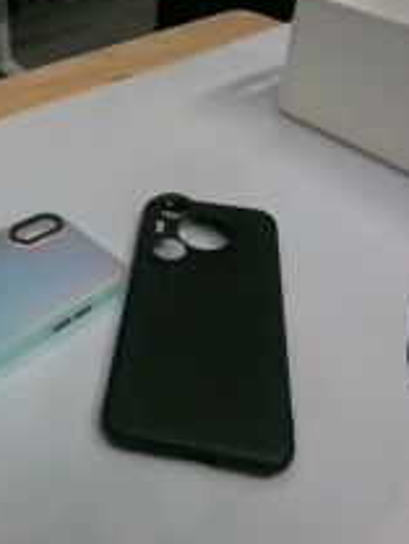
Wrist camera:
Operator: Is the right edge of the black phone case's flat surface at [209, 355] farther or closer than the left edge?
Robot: farther
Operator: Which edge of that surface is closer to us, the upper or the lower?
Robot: the lower edge
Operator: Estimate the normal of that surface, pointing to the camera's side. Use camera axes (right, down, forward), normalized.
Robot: [0.17, -0.70, -0.69]
